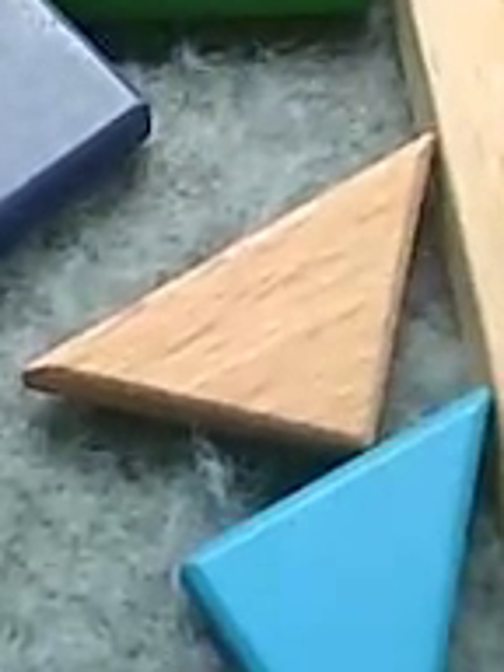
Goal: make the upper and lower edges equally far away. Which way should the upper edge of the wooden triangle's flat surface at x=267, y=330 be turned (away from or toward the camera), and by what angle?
turn it 20° toward the camera

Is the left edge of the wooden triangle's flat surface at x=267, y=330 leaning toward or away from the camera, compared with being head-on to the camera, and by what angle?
4° toward the camera

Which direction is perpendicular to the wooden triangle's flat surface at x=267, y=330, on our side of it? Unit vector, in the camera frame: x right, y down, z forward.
(0.06, -0.34, -0.94)

